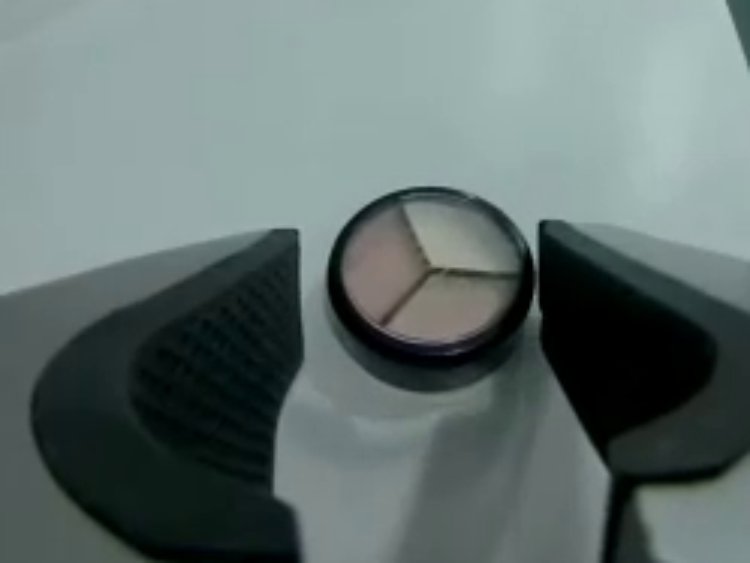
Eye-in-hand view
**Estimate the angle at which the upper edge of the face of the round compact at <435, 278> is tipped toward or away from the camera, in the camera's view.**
29° away from the camera

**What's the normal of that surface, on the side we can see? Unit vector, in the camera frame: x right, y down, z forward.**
[-0.05, -0.48, -0.88]

